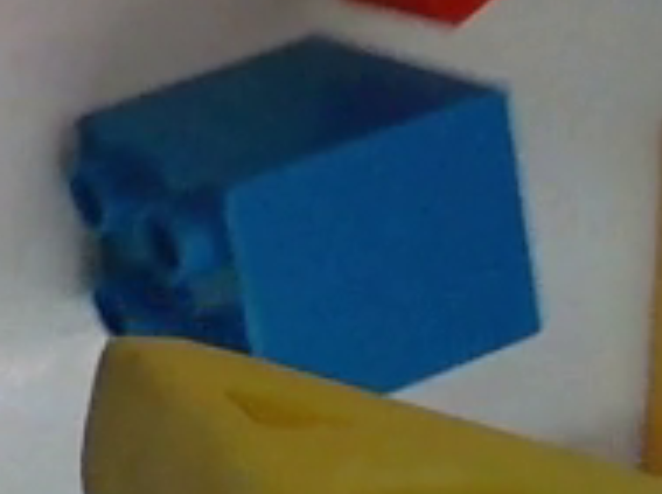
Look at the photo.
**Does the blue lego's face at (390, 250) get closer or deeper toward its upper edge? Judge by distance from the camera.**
Closer.

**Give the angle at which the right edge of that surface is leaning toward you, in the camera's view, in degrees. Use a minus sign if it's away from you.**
-42

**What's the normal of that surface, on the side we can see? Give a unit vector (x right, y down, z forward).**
x=0.62, y=0.28, z=-0.74

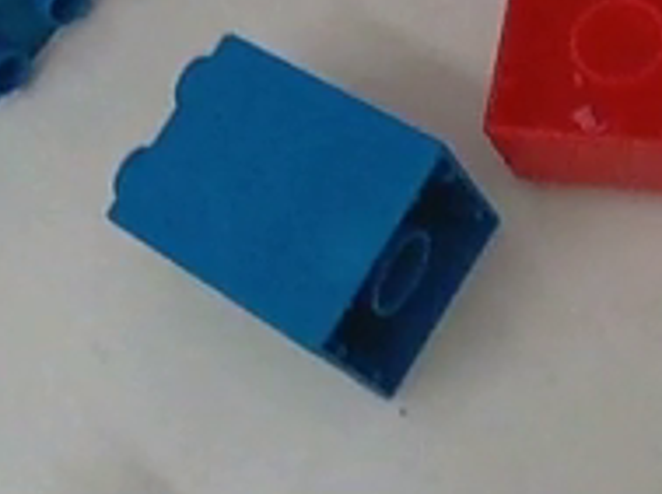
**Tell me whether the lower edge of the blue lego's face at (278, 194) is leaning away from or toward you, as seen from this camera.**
Toward me.

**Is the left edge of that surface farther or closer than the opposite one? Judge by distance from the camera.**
Farther.

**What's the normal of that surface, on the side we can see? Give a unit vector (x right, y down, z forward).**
x=-0.33, y=-0.29, z=-0.90

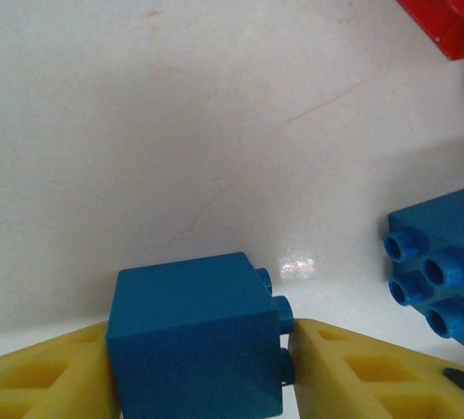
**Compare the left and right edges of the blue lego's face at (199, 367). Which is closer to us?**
The left edge.

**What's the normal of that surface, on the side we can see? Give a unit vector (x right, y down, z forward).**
x=0.22, y=0.24, z=-0.94

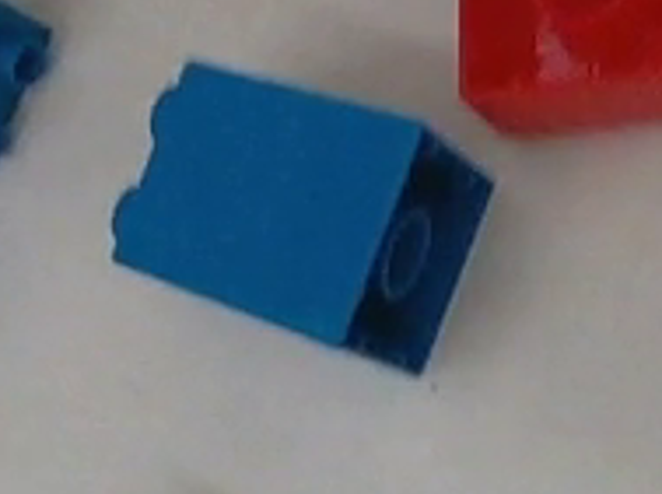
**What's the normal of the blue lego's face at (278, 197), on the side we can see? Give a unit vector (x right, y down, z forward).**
x=-0.38, y=-0.22, z=-0.90

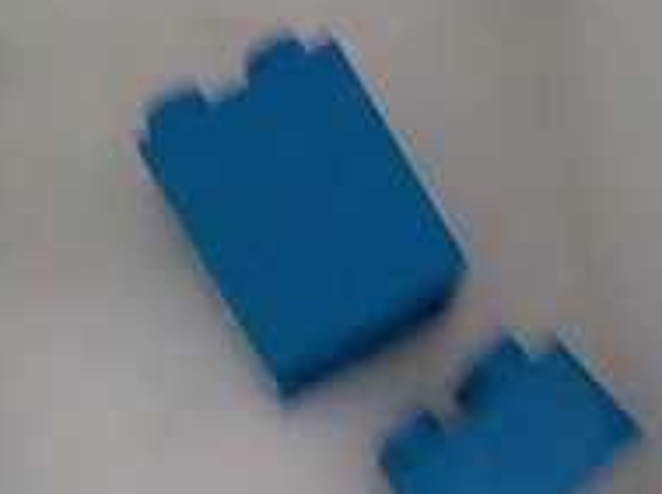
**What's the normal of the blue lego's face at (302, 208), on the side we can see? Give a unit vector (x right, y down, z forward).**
x=-0.03, y=-0.29, z=-0.96

